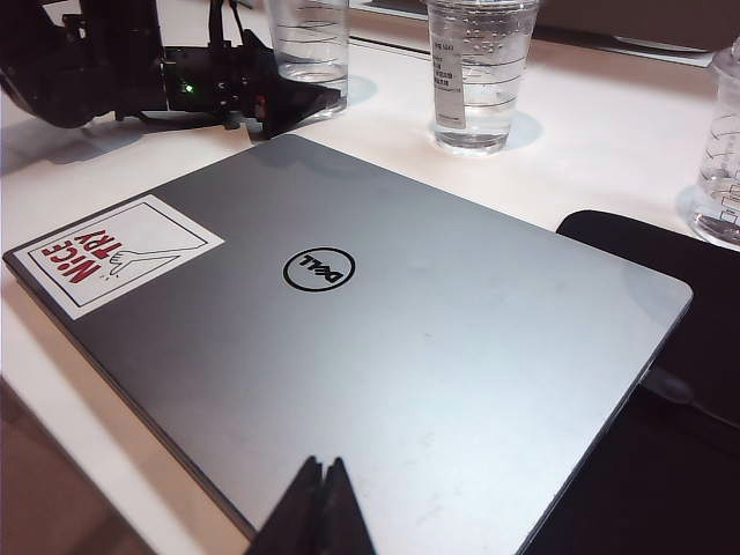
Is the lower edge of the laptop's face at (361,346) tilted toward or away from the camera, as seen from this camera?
Toward

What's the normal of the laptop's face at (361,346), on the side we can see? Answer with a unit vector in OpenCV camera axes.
x=-0.05, y=-0.78, z=-0.63

